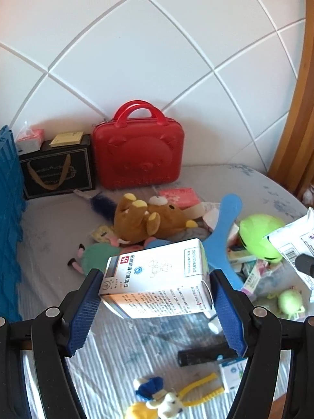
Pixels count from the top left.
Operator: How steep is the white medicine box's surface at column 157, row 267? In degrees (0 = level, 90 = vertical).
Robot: 27 degrees
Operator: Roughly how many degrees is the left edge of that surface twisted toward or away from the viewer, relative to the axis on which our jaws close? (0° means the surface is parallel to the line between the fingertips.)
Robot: away by 22 degrees
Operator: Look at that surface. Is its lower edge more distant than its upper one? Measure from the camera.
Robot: no
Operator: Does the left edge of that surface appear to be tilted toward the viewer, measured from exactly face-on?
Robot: no
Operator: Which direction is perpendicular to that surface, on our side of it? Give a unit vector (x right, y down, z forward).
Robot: x=-0.37, y=-0.77, z=-0.52
